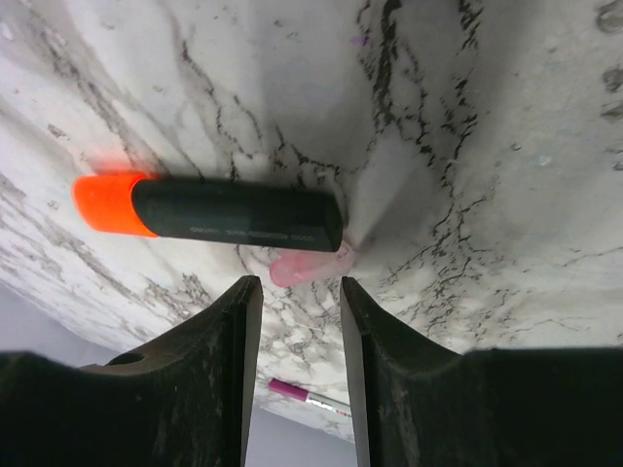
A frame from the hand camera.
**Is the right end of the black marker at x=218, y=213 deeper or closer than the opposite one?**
closer

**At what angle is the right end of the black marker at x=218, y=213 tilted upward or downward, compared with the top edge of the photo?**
7° downward

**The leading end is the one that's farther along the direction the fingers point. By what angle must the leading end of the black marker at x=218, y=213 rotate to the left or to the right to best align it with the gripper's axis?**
turn it 72° to the right

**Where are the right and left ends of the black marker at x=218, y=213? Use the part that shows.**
x=343, y=227 and x=71, y=196

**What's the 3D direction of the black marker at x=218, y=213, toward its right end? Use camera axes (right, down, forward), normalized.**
[0.94, 0.12, -0.32]

